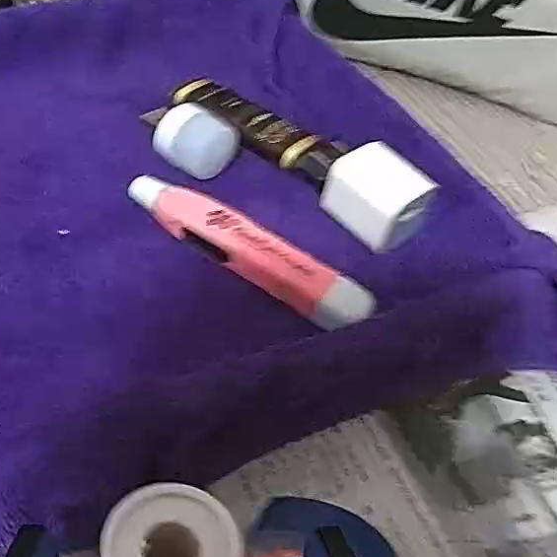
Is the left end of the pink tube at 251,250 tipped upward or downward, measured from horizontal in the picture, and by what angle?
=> up by 31 deg
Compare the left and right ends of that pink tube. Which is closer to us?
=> right
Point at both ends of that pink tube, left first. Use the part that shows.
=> 133,181 and 365,323
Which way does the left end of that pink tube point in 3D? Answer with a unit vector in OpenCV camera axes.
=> x=-0.83, y=-0.52, z=0.20
